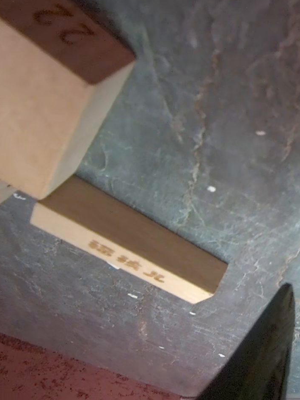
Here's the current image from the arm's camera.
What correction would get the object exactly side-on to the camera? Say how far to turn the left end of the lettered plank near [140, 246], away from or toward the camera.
Turn it away from the camera by 3°.
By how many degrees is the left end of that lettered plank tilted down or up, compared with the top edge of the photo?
Up by 29°.
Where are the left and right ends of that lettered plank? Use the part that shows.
[47, 194] and [216, 289]
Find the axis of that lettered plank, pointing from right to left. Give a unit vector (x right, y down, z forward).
[-0.80, -0.60, 0.00]
